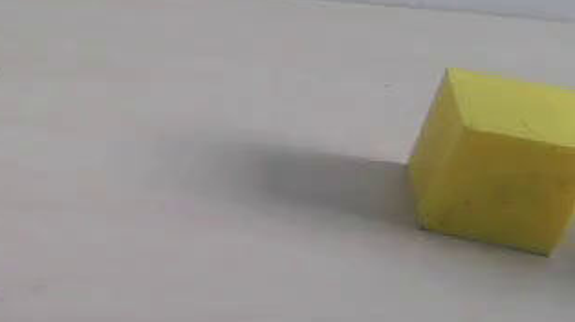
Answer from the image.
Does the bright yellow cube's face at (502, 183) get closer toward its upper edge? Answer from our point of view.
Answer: Yes
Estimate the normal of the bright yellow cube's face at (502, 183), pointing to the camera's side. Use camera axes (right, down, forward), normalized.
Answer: x=-0.01, y=0.54, z=-0.84
